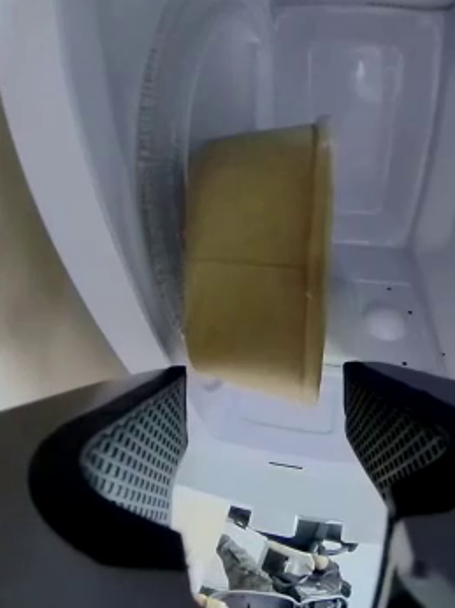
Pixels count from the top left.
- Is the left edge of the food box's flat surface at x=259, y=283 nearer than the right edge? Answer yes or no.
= No
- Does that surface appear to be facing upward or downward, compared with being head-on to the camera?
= Down
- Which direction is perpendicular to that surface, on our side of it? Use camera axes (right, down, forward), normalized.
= [-0.41, 0.21, -0.89]
